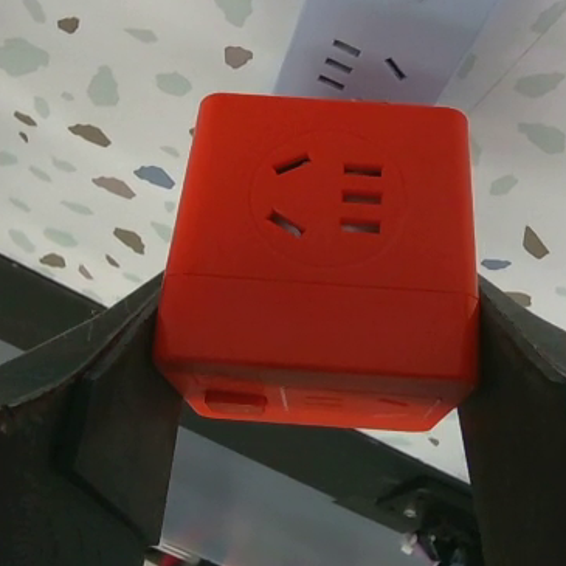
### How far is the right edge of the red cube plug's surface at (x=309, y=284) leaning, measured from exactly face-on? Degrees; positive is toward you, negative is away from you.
0

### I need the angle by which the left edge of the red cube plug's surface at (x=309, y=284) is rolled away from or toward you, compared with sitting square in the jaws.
toward by 2°

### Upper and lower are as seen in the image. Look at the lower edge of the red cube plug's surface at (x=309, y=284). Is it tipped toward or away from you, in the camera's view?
toward

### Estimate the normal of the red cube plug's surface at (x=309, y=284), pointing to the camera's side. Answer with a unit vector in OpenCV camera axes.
[-0.03, -0.31, -0.95]

